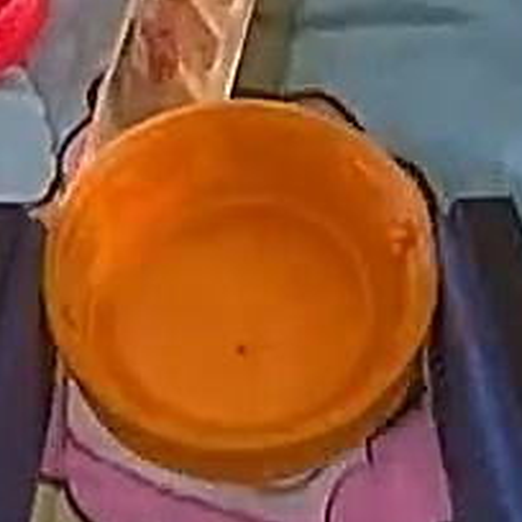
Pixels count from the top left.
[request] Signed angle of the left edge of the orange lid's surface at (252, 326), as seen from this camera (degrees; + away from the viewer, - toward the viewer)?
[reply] 6
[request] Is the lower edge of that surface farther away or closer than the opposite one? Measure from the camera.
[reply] closer
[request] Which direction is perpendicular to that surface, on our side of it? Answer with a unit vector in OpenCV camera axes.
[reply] (-0.09, -0.42, -0.90)
